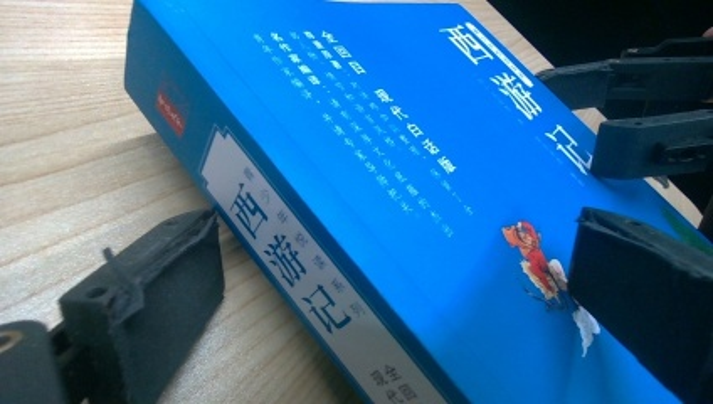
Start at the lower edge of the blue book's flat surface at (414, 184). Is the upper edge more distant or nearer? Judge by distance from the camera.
More distant.
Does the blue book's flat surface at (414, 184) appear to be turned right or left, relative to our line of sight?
Right.
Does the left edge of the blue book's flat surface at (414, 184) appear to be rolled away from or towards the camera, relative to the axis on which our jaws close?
Towards.
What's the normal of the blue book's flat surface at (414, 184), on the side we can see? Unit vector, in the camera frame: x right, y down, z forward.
[0.47, -0.52, -0.72]
